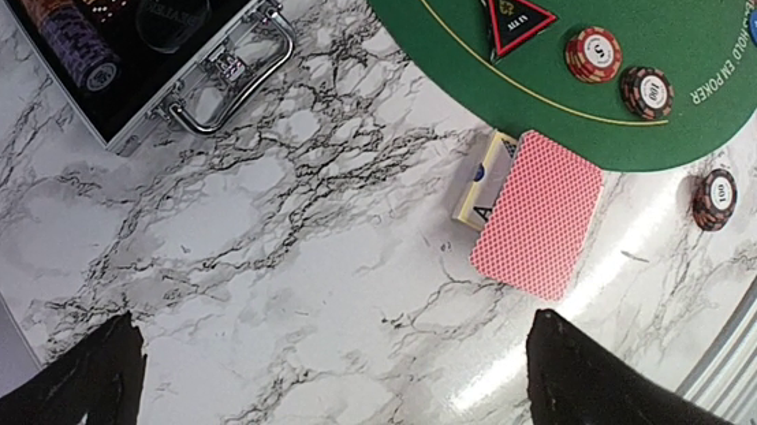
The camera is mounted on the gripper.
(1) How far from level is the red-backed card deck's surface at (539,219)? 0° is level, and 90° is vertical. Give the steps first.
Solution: Normal (right, down, forward): [0.04, -0.02, -1.00]
Up: [0.04, -0.03, -1.00]
Result: 0°
